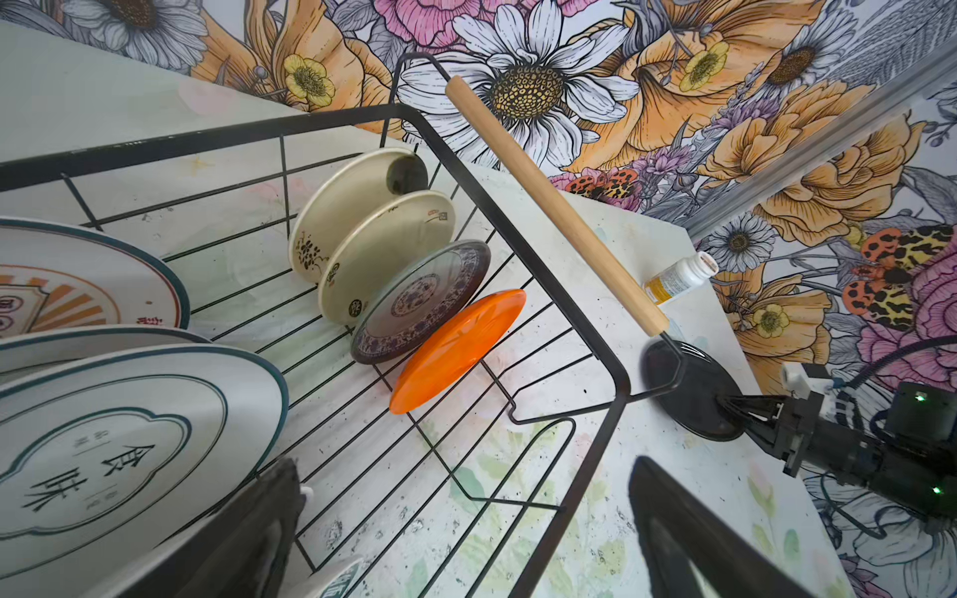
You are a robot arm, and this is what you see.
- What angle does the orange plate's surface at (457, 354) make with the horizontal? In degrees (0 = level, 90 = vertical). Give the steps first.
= Normal (right, down, forward): x=0.63, y=0.67, z=-0.38
Up: x=0.44, y=-0.44, z=-0.78
Result: 74 degrees
